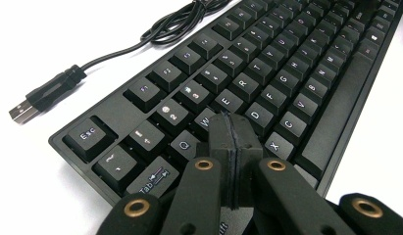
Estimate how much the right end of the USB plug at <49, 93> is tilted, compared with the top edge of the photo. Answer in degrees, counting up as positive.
37
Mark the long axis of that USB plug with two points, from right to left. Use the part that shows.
<80, 69> and <13, 120>
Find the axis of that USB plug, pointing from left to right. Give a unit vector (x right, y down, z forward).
x=0.61, y=-0.71, z=0.36
